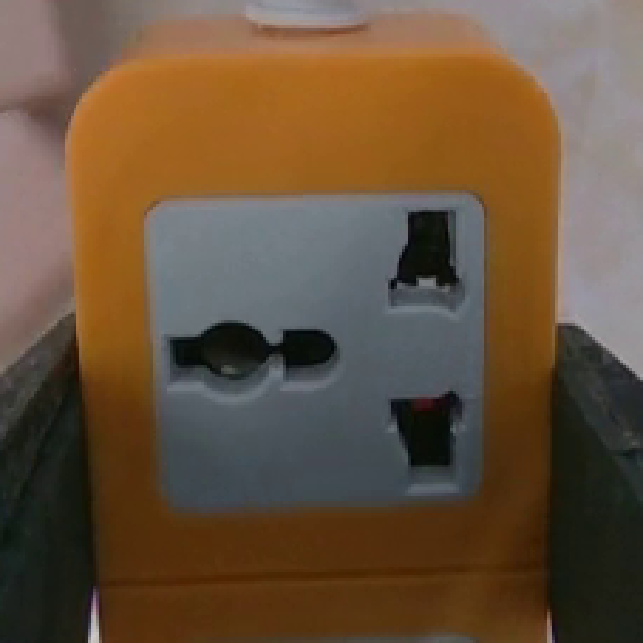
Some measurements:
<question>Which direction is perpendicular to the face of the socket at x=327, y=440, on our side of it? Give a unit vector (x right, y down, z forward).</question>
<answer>[0.03, 0.30, -0.95]</answer>
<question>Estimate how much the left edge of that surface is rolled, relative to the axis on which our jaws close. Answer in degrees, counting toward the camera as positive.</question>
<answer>4</answer>
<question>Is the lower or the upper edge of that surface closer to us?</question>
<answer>The upper edge</answer>
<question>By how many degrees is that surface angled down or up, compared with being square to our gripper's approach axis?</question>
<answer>39 deg up</answer>
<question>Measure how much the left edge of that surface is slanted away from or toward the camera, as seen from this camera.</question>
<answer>2 deg toward the camera</answer>
